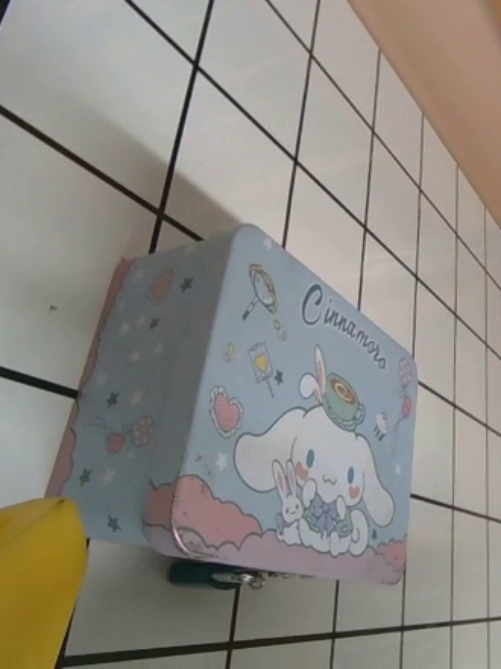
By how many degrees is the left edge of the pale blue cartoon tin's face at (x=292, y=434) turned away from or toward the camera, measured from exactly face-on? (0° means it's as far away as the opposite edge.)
Toward by 53°
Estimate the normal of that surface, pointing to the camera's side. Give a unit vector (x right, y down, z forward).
x=0.76, y=-0.10, z=-0.64
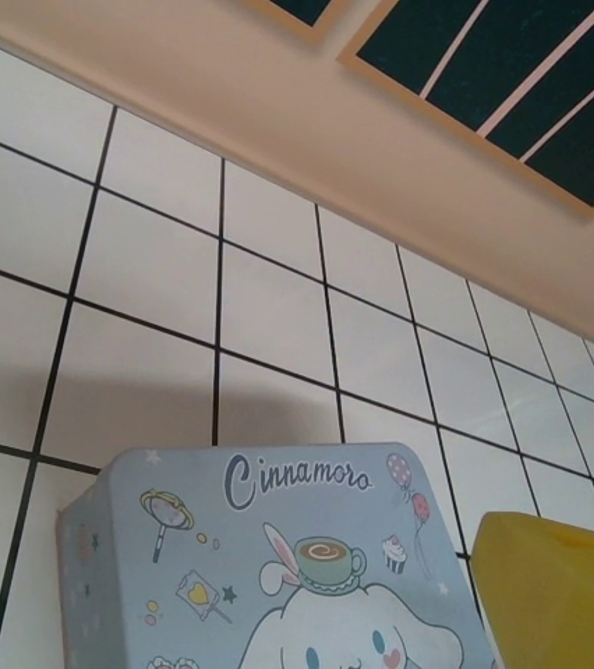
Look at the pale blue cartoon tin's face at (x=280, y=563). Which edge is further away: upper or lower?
Upper
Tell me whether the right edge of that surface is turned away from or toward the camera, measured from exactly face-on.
Away
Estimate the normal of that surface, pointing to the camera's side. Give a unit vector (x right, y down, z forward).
x=0.58, y=-0.48, z=-0.65
